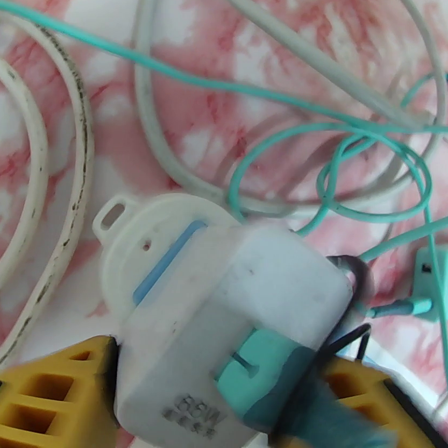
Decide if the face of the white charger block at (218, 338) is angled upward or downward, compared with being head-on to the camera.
Downward.

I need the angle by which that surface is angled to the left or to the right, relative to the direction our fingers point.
4 degrees to the right.

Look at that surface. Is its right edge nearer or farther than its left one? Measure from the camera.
Farther.

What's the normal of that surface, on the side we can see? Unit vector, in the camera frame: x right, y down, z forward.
x=0.21, y=0.08, z=-0.97

